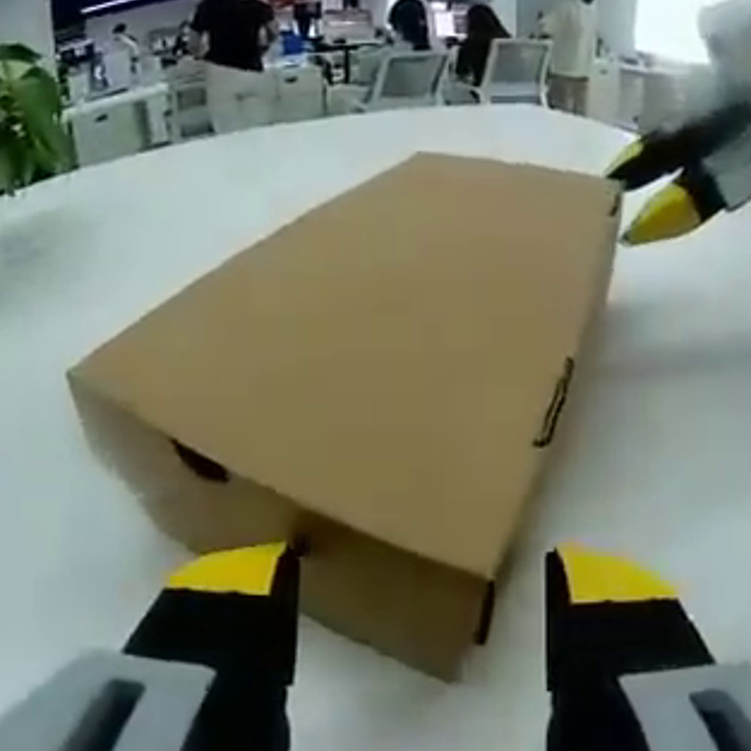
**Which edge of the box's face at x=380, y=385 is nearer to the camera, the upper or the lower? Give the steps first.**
Normal (right, down, forward): [-0.05, -0.77, -0.64]
Result: Lower

